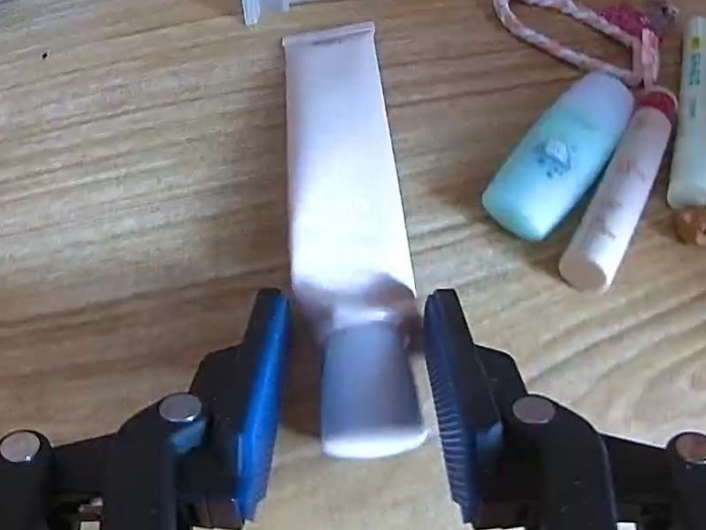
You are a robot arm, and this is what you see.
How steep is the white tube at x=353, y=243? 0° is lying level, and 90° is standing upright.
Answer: 1°
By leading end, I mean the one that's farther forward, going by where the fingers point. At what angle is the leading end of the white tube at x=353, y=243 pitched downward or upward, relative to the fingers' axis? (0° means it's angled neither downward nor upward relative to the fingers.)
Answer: 37° upward
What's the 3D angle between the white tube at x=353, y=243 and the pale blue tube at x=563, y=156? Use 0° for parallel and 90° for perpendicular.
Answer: 49°
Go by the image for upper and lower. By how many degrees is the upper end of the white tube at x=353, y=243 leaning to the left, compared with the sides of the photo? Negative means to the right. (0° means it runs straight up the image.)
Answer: 7
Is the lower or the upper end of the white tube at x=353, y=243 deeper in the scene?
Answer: the upper end
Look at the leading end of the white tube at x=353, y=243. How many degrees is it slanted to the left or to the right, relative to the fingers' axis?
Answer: 7° to the left
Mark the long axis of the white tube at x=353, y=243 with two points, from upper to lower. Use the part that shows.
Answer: x=328, y=28 and x=378, y=457
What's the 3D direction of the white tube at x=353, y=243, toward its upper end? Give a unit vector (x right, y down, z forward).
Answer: (-0.10, -0.88, 0.47)
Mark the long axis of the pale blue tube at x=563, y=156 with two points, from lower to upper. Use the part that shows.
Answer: x=504, y=228 and x=621, y=82
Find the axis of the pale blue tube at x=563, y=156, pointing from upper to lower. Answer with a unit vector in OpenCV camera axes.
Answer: (-0.69, 0.66, -0.31)
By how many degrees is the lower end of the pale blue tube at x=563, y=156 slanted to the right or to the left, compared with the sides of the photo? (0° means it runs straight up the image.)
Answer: 39° to the left
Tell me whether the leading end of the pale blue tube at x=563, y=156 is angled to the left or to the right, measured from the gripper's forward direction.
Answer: to the right
